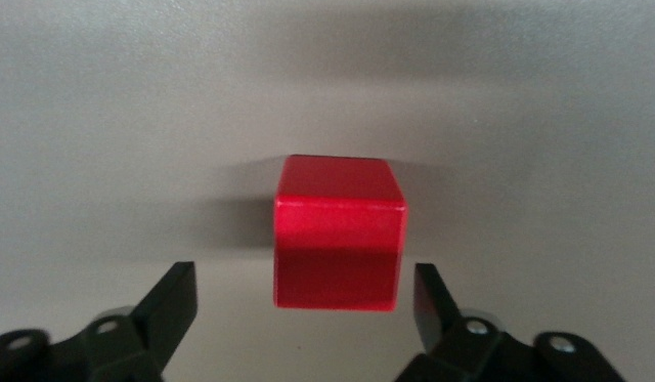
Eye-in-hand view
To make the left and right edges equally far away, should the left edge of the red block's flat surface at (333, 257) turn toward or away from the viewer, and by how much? Turn it away from the viewer by 1 degree
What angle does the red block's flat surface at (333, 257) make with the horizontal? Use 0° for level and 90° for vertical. 2 degrees
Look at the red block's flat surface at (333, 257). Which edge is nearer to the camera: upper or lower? Upper
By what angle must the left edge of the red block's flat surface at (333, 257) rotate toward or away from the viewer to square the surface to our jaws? Turn it away from the viewer by 1 degree
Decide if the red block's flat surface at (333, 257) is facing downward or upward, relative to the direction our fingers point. Down
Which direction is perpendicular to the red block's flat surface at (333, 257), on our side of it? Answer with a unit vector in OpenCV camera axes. [0.00, 0.37, -0.93]
